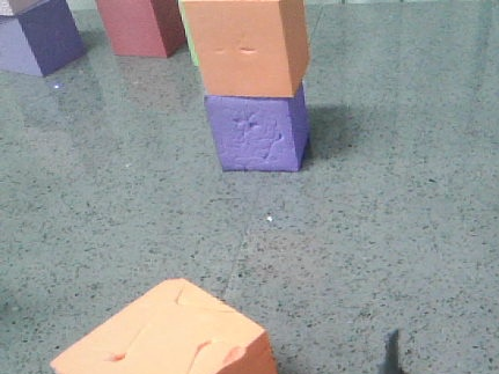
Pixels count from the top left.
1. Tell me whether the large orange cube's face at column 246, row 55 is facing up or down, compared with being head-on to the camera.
down
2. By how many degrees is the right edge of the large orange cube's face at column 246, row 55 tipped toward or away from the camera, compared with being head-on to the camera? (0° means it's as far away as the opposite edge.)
16° toward
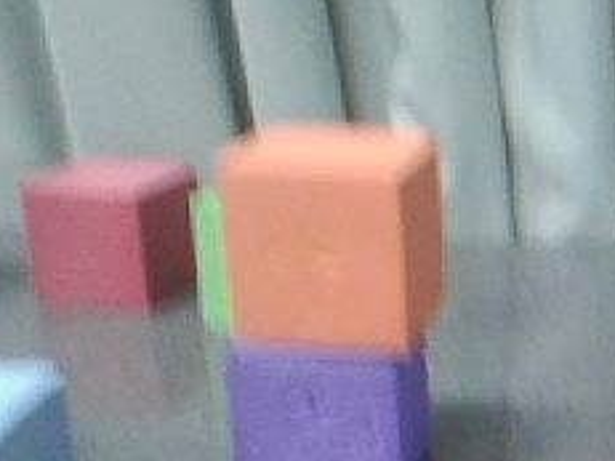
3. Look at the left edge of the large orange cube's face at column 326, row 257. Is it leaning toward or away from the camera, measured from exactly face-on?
away
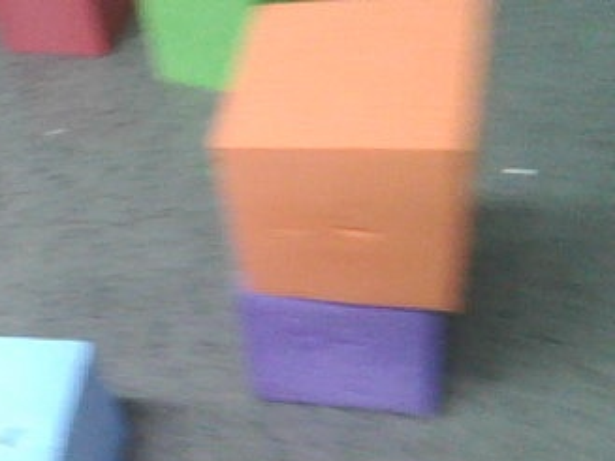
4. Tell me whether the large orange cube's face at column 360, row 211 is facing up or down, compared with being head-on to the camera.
down
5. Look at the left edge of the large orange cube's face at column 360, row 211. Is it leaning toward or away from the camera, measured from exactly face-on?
away
